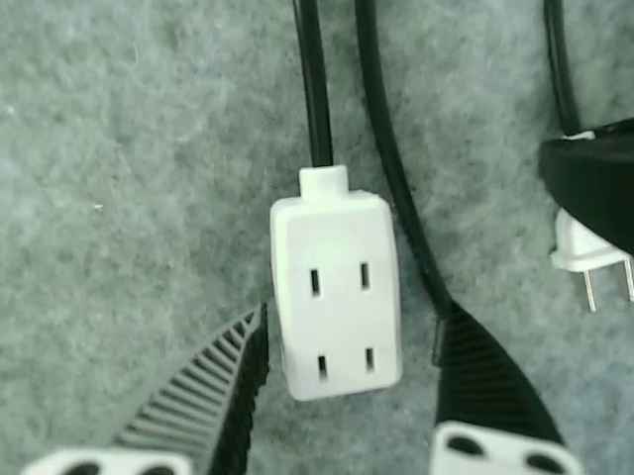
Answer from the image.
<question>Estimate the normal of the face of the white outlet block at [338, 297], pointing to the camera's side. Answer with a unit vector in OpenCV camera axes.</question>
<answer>(0.15, 0.16, -0.98)</answer>
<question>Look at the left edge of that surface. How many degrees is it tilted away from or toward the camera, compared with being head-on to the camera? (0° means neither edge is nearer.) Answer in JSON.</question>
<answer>{"direction": "toward", "degrees": 12}</answer>
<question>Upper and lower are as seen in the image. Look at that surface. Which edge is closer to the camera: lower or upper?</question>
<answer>the upper edge</answer>
